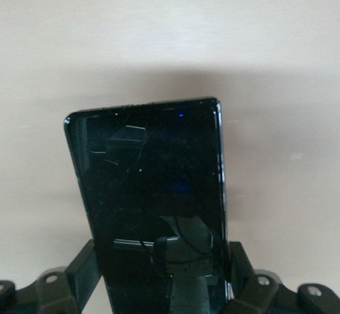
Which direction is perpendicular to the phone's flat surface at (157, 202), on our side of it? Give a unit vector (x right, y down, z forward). (-0.09, 0.29, -0.95)
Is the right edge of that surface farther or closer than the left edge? closer
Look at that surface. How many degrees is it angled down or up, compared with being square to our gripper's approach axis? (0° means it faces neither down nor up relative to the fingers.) down by 11 degrees
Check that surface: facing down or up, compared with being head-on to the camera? down
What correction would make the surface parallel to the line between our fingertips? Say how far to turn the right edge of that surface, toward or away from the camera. turn it away from the camera by 3 degrees
